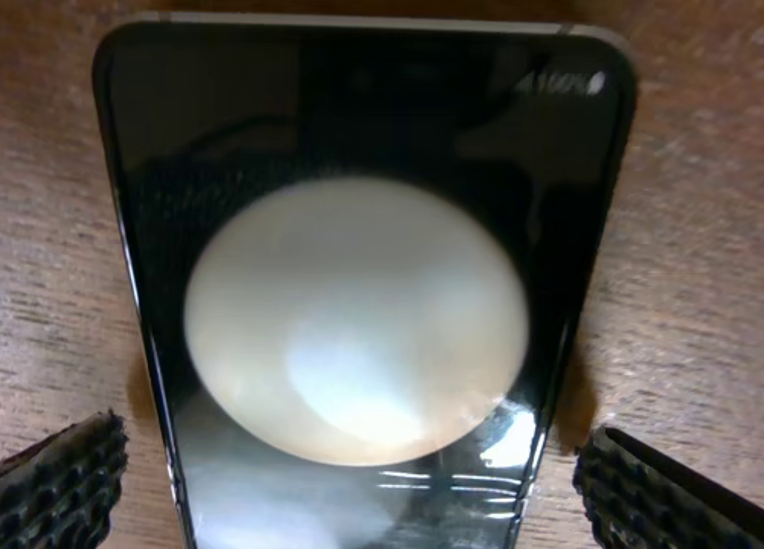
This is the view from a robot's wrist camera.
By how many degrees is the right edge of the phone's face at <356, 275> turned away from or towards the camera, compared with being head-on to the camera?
3 degrees towards
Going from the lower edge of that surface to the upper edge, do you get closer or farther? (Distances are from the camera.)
closer
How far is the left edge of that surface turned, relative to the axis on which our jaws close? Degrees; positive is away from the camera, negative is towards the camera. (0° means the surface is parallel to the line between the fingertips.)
1
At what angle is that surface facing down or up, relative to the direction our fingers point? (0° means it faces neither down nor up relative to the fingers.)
0 degrees
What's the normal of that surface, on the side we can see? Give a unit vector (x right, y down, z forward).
x=0.01, y=0.44, z=-0.90
